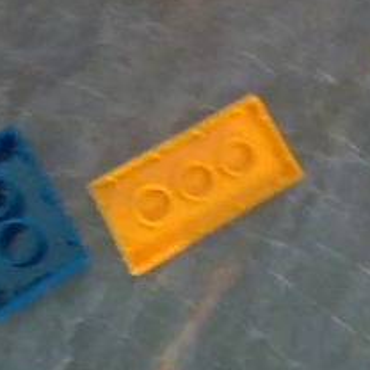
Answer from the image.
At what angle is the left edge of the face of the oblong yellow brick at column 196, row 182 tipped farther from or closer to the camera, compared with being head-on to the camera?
Closer to the camera by 5 deg.
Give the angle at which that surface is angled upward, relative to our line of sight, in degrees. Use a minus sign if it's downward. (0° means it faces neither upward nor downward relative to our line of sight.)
5
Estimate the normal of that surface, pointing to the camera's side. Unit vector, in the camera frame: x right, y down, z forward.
x=0.07, y=-0.08, z=-0.99
